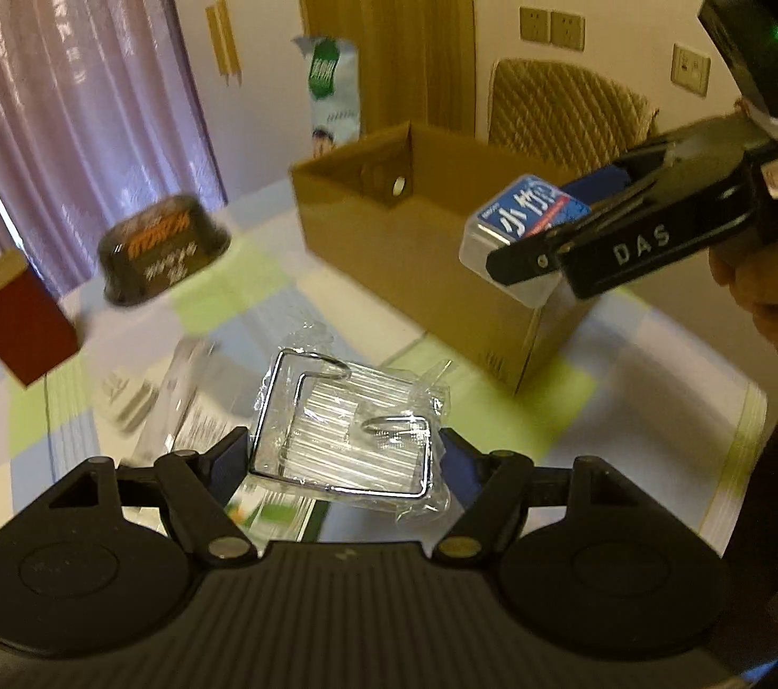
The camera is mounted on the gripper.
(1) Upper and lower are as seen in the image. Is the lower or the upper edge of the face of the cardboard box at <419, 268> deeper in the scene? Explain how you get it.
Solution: Normal (right, down, forward): [-0.72, 0.55, -0.41]
Result: Lower
